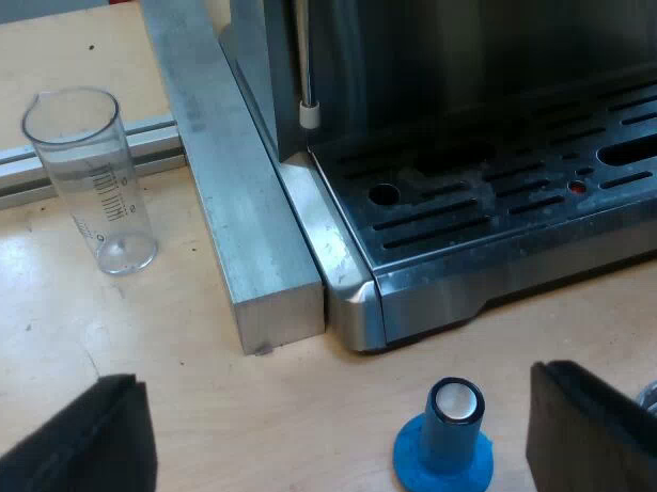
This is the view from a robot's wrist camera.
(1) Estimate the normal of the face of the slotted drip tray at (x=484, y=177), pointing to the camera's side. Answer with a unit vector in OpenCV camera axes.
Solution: (-0.02, -0.67, -0.74)
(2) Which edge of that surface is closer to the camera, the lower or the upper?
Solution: the lower edge
